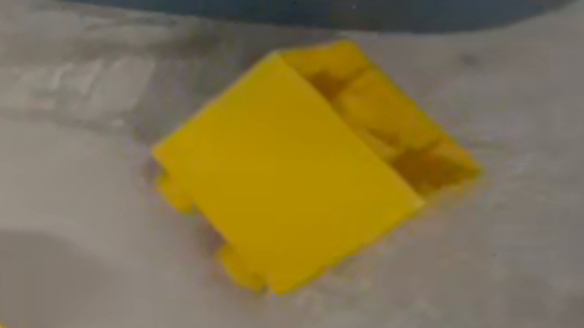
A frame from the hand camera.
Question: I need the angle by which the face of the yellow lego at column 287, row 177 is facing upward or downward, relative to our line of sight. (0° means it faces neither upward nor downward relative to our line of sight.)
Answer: Downward by 9 degrees

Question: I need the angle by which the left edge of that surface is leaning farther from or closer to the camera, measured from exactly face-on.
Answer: Farther from the camera by 20 degrees

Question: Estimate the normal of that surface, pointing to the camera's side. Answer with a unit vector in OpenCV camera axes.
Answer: [-0.34, 0.14, -0.93]

